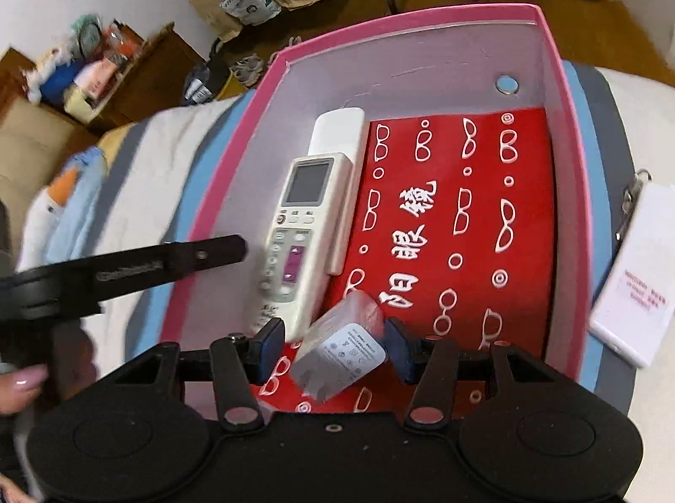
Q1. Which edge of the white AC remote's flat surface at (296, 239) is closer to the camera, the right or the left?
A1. Right

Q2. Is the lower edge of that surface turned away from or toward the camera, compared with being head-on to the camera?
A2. Toward

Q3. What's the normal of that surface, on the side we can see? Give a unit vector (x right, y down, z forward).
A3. x=-0.48, y=-0.31, z=-0.82

